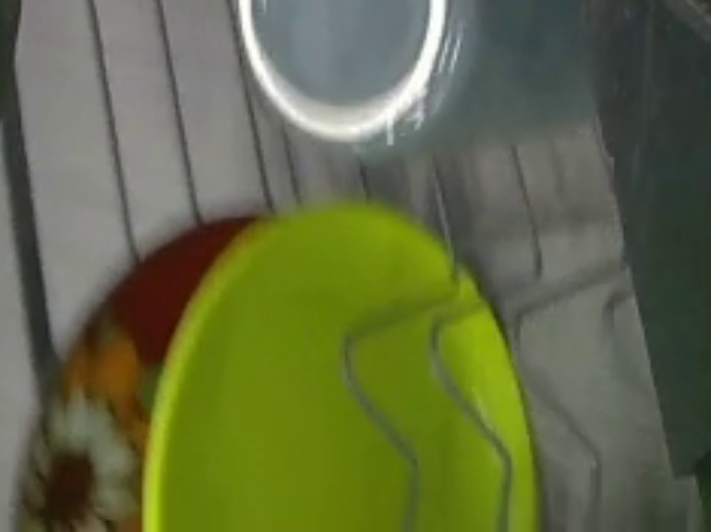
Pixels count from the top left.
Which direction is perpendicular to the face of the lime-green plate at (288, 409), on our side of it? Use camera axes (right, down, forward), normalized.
x=0.67, y=-0.08, z=-0.74
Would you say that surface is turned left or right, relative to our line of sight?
Right
